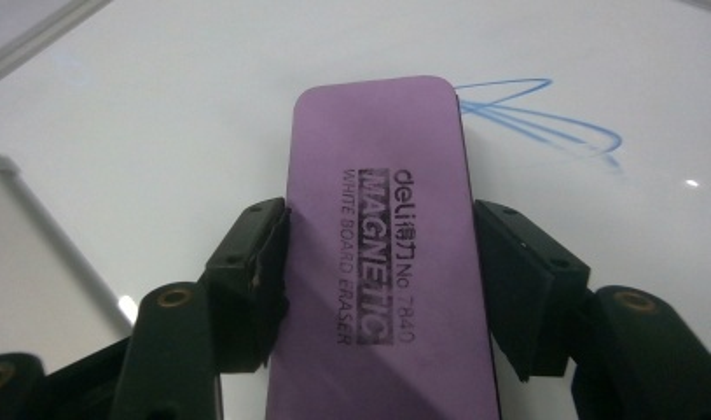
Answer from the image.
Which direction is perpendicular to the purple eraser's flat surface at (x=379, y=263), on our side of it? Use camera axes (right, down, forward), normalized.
(-0.12, -0.36, -0.93)
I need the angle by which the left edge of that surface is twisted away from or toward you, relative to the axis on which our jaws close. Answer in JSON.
{"direction": "away", "degrees": 10}
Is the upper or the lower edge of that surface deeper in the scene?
Upper
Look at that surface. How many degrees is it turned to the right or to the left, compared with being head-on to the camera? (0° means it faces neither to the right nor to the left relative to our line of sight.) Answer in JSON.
{"direction": "left", "degrees": 3}
